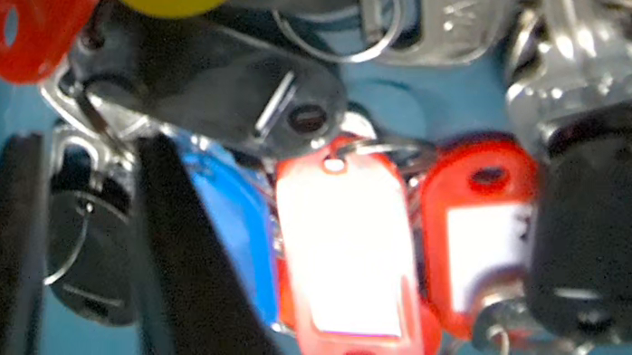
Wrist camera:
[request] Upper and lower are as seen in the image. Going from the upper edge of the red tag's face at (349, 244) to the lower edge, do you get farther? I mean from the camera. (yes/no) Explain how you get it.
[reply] Normal (right, down, forward): (0.13, 0.73, -0.67)
Result: Yes
